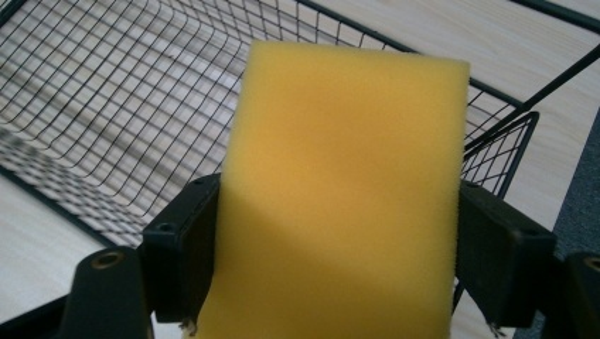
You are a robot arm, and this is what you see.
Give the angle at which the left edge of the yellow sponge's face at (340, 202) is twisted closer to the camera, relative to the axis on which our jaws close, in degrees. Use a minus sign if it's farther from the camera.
-4
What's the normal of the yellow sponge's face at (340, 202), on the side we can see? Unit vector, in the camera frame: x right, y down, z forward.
[-0.07, -0.14, -0.99]
